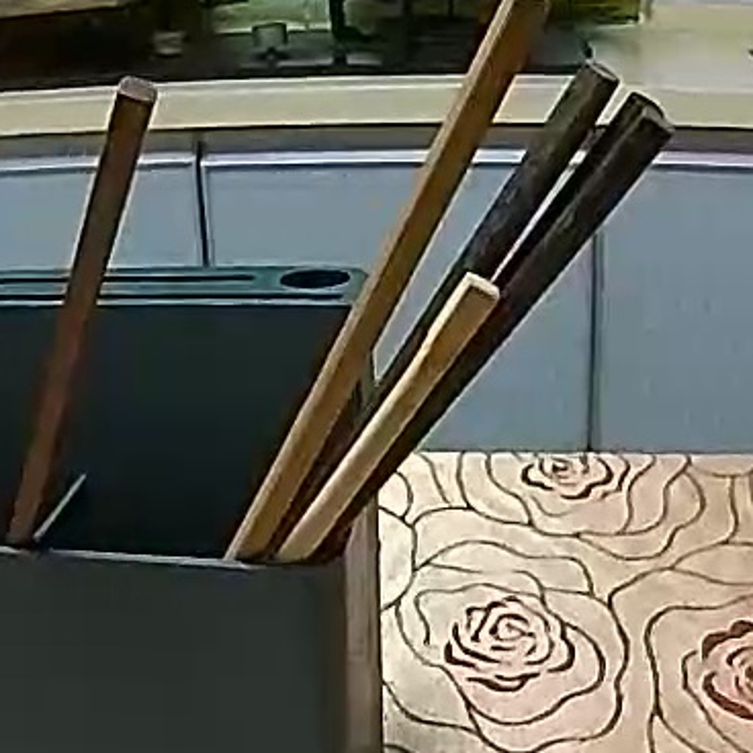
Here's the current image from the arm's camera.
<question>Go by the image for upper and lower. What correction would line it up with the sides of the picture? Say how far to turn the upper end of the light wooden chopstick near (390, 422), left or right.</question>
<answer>Turn it 34 degrees left</answer>
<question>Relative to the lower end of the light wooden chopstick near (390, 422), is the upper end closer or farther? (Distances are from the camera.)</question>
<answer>Closer</answer>
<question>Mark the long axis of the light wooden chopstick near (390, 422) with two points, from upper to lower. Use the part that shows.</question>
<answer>(487, 278) and (291, 566)</answer>
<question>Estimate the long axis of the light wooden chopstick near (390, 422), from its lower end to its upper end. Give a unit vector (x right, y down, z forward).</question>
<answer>x=0.47, y=-0.72, z=-0.50</answer>
